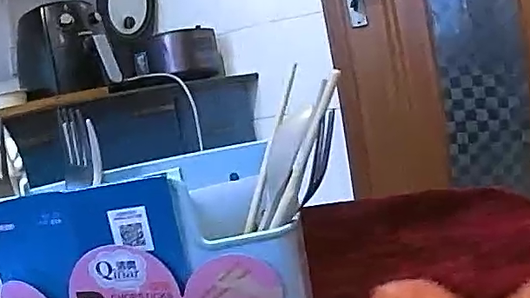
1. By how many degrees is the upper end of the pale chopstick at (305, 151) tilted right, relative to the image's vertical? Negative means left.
20
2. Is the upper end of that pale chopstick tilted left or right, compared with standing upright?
right
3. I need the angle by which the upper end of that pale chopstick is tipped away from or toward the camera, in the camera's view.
4 deg toward
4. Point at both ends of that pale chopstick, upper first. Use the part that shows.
(334, 69) and (275, 233)
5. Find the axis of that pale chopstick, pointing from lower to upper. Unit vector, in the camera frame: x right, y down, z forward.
[0.32, -0.94, -0.08]
